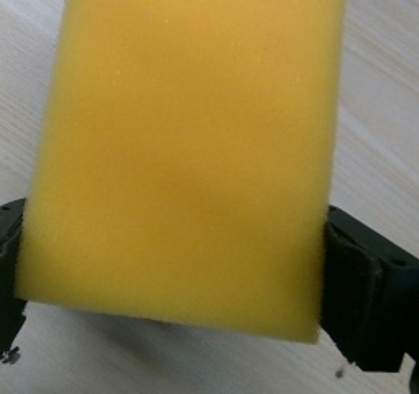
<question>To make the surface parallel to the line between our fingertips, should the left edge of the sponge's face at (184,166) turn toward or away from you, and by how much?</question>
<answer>Turn it 2° toward me.</answer>
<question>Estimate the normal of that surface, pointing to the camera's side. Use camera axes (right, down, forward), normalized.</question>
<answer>x=0.19, y=-0.07, z=-0.98</answer>
